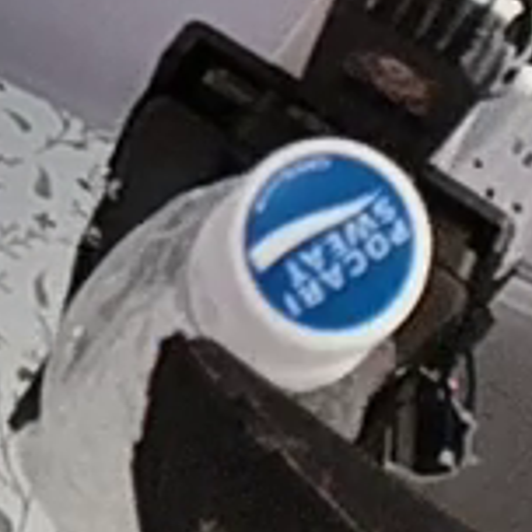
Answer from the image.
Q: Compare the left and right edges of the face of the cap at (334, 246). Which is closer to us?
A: left
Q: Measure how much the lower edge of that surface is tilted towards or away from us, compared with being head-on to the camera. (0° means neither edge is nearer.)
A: towards by 15 deg
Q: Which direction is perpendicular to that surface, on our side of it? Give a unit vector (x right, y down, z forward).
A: (0.16, -0.24, -0.96)
